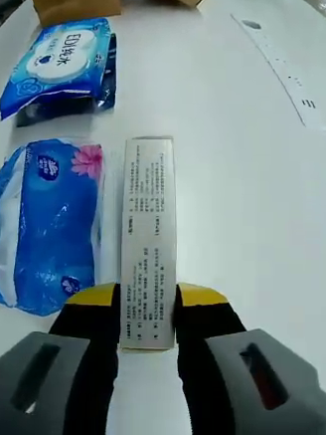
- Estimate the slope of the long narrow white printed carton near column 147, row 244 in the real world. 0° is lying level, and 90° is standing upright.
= 0 degrees.
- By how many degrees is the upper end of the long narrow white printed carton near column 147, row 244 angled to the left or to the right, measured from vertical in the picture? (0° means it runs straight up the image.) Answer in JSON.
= {"direction": "right", "degrees": 1}
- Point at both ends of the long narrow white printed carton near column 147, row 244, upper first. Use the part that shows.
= column 149, row 136 and column 145, row 350
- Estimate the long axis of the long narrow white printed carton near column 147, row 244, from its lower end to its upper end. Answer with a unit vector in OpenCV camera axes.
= [0.00, -0.98, 0.19]
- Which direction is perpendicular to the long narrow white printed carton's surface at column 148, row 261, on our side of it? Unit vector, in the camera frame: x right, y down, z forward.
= [0.09, -0.18, -0.98]
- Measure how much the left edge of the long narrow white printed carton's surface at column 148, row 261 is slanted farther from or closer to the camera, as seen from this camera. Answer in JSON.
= {"direction": "closer", "degrees": 1}
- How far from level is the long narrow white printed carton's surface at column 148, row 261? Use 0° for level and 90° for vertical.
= 3 degrees.
